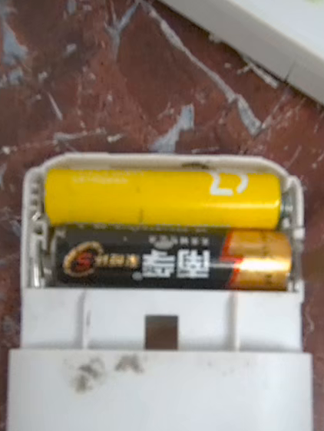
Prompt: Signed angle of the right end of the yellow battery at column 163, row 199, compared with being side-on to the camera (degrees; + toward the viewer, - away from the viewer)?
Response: 0

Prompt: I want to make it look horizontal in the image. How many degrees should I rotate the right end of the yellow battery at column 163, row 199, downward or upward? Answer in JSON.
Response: {"turn": "none", "degrees": 0}

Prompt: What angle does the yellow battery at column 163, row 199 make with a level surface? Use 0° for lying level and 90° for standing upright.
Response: 3°

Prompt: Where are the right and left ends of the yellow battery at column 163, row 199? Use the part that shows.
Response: column 282, row 200 and column 44, row 199

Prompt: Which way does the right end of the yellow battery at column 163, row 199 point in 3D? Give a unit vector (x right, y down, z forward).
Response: [1.00, 0.01, -0.01]

